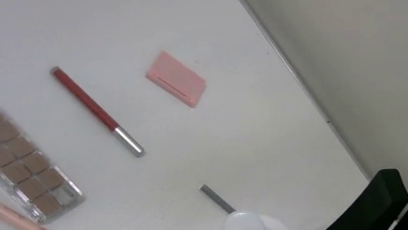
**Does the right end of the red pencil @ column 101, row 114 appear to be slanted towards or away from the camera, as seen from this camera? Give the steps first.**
Ends: right column 142, row 154; left column 53, row 68
Axis, left to right (right, down, forward): (0.69, 0.72, -0.12)
Result: Towards.

